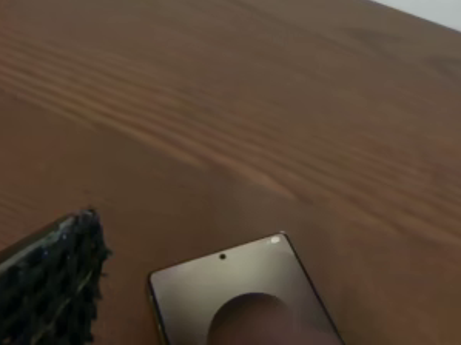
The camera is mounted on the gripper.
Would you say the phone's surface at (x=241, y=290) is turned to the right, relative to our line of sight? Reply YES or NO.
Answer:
YES
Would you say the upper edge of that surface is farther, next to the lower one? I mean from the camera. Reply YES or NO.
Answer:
YES
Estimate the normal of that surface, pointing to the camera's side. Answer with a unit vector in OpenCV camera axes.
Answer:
[0.13, -0.63, -0.76]
